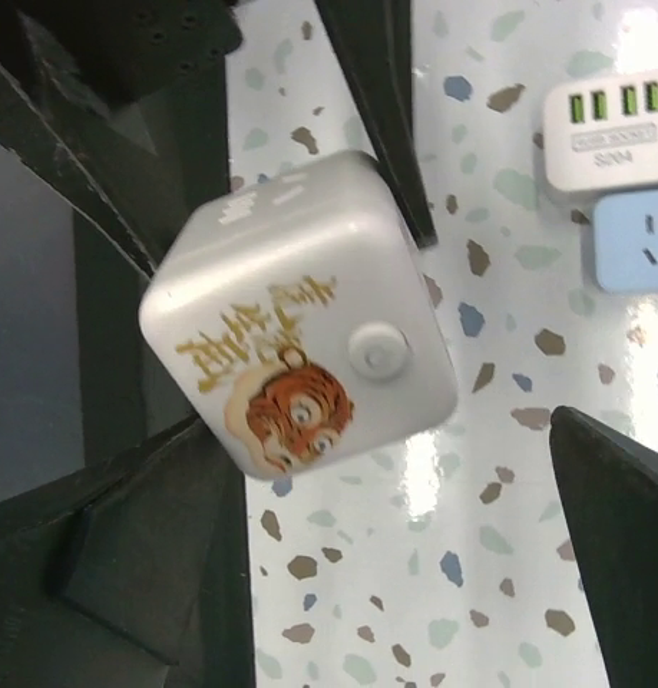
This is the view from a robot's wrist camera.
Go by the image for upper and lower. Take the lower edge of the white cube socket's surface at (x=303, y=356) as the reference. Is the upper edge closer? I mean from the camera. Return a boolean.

true

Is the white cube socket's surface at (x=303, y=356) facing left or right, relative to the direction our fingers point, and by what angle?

6° right

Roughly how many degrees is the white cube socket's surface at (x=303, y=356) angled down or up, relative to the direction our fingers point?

19° up

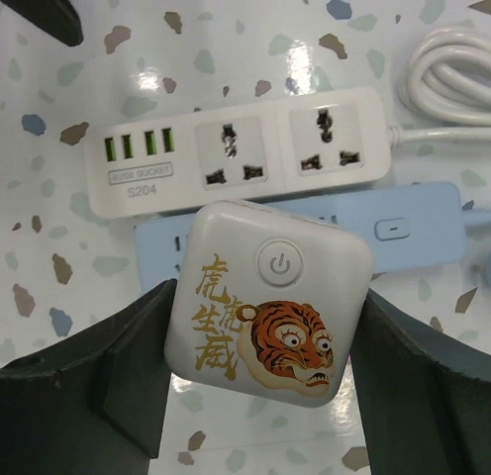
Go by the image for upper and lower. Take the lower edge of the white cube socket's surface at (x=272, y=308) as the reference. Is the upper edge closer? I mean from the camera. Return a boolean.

true

